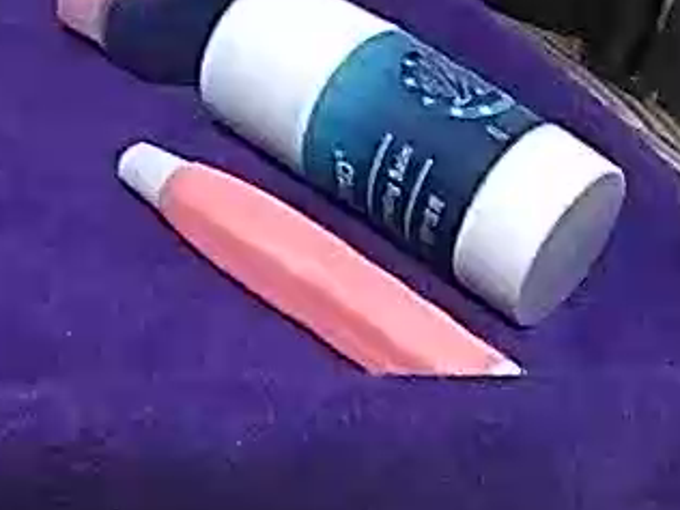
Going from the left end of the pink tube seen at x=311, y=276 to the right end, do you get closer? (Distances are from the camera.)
yes
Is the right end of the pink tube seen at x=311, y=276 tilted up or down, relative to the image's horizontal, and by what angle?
32° down
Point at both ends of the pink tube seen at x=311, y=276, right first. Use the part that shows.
x=498, y=402 and x=117, y=161
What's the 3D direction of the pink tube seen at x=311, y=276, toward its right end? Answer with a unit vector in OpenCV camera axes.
[0.79, 0.49, -0.38]
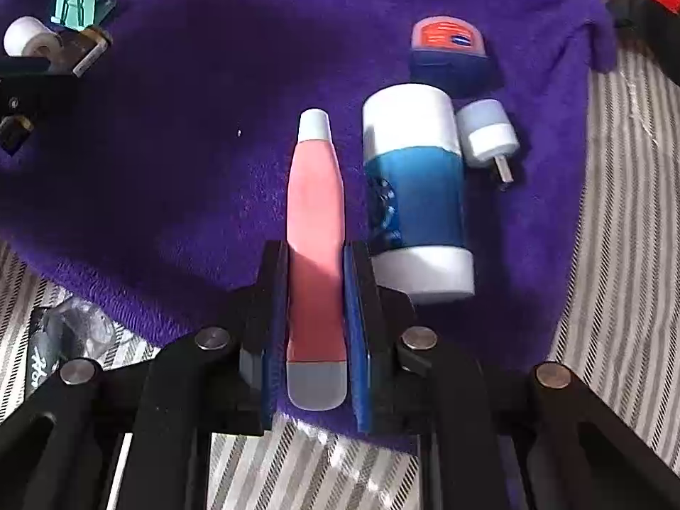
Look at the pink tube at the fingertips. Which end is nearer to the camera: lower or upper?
lower
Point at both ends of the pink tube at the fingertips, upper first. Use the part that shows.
x=314, y=109 and x=317, y=410
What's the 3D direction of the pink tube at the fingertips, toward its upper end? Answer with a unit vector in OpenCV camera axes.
[-0.03, -0.98, 0.20]
